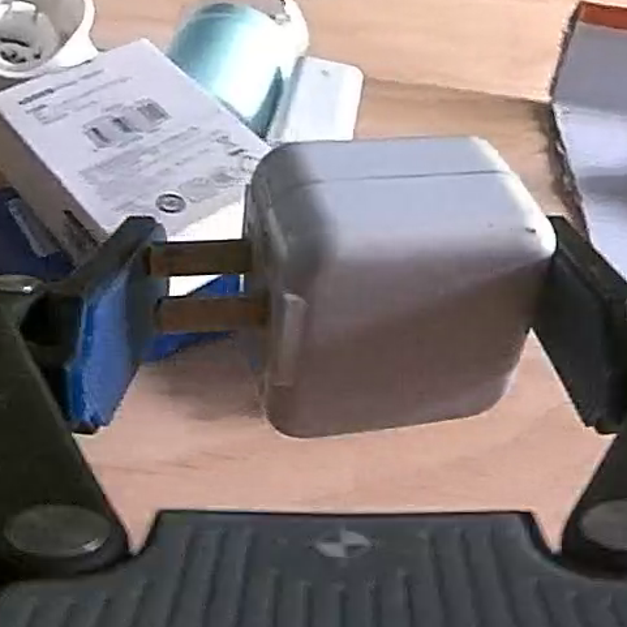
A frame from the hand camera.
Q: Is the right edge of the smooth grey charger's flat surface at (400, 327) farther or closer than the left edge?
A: Farther
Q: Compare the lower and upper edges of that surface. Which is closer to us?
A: The upper edge
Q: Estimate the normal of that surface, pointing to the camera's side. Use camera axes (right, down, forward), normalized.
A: x=0.13, y=0.66, z=-0.74
